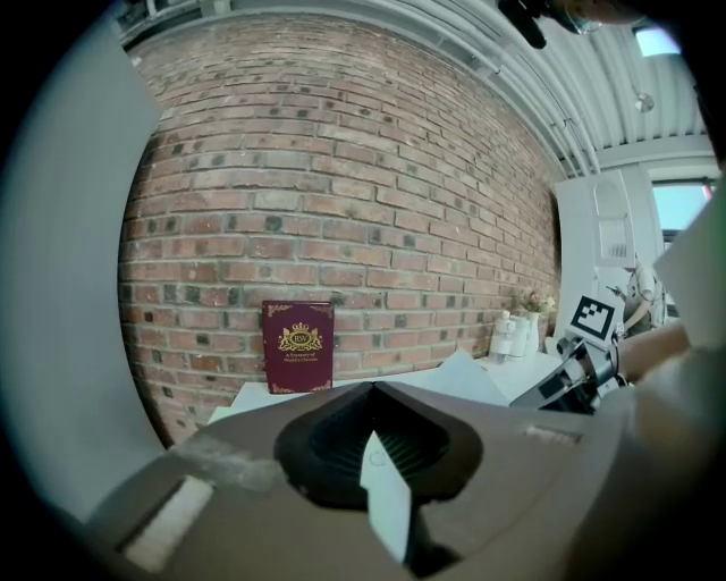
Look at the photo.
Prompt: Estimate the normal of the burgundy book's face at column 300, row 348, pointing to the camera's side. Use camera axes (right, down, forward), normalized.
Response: [0.33, 0.06, -0.94]

